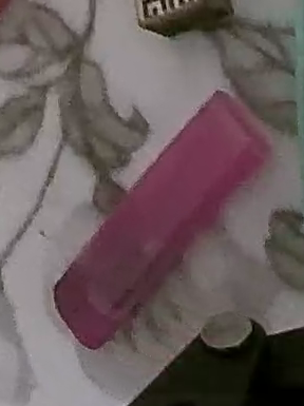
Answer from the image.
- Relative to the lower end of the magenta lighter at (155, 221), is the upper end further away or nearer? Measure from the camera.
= nearer
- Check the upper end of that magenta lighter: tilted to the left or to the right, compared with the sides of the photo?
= to the right
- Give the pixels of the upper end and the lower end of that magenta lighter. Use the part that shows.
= (249, 113) and (69, 331)
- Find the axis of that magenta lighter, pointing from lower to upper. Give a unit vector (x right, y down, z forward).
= (0.60, -0.67, -0.44)
